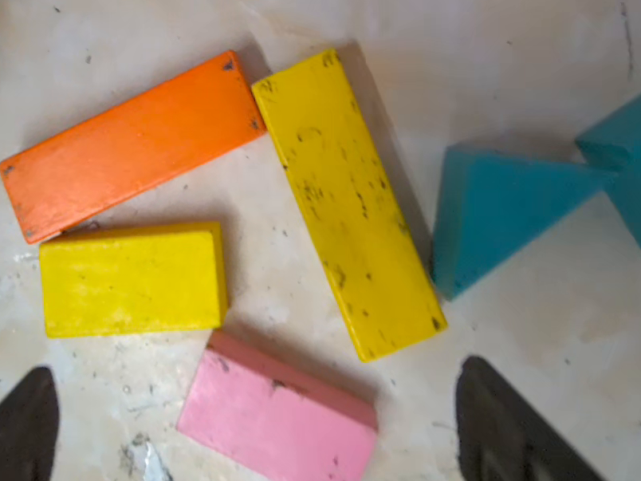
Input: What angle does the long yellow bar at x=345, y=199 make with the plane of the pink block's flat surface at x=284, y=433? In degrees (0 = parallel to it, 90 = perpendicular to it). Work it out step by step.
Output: Ends: lower x=404, y=349; upper x=293, y=65
Axis, upper to lower (right, down, forward): [0.37, 0.91, 0.19]
Other normal: [0.03, 0.22, -0.97]
Result: 1 degree
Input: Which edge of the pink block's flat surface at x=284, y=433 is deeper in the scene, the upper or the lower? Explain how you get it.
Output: Normal (right, down, forward): [0.03, 0.22, -0.97]
Result: lower
